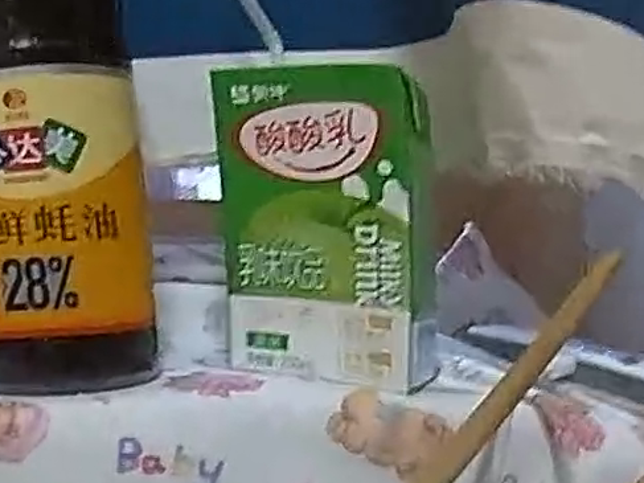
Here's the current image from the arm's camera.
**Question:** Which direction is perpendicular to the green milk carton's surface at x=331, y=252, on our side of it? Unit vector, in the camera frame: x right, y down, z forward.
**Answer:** [-0.32, -0.04, -0.95]

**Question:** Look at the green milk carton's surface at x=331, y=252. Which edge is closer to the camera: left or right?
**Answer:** Right.

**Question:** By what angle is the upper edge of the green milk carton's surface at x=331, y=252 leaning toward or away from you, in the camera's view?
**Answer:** 2 degrees away.

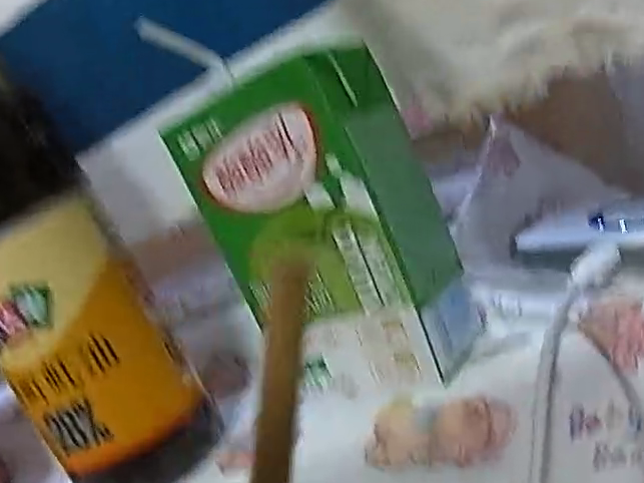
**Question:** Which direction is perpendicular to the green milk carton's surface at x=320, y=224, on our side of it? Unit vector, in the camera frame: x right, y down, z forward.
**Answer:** [-0.49, 0.30, -0.82]

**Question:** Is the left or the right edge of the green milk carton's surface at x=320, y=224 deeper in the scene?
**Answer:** Left.

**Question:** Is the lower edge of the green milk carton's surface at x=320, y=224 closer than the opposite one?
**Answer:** No.

